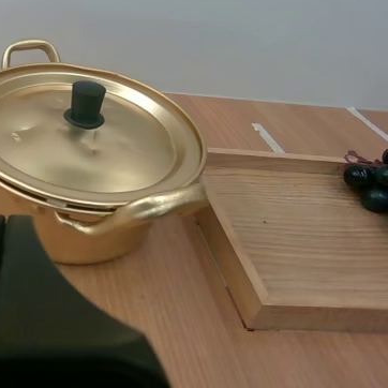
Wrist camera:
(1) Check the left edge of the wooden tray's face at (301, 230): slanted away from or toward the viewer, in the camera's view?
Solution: toward
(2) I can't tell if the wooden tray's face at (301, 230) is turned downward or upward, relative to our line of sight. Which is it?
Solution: up
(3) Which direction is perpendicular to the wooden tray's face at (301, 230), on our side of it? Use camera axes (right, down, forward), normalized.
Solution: (0.32, -0.74, -0.59)
